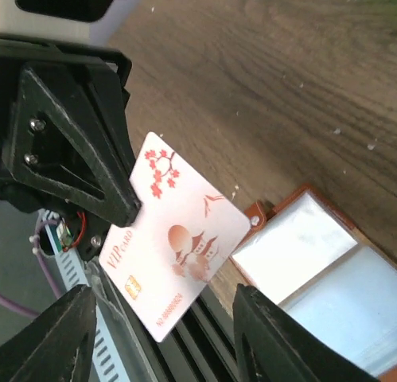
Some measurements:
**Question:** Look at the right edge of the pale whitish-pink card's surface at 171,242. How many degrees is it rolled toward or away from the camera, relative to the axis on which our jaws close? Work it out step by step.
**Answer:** Normal (right, down, forward): x=-0.59, y=0.20, z=-0.78
Line between the fingertips: x=0.99, y=0.00, z=0.11
Result: 42° toward the camera

